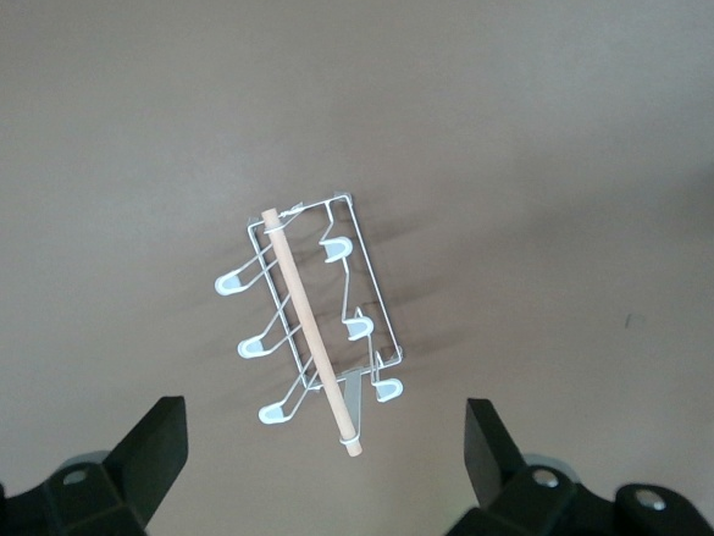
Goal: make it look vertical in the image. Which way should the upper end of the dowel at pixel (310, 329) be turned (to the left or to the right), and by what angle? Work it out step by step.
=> Ends: upper (267, 210); lower (356, 455)
Result: turn it to the right by 20°
